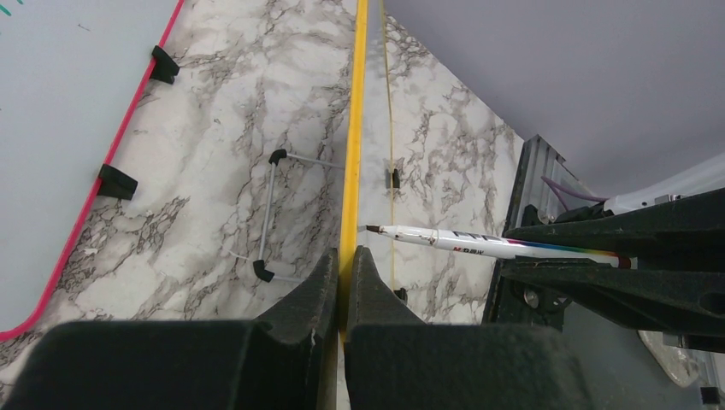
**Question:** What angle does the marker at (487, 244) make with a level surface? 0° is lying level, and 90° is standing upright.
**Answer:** 27 deg

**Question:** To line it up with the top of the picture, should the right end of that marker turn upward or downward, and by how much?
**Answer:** turn it up by 6 deg

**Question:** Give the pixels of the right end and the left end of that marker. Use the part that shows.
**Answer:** (636, 261) and (365, 230)

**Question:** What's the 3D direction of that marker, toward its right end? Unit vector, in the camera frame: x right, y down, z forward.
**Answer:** [0.99, 0.11, -0.01]

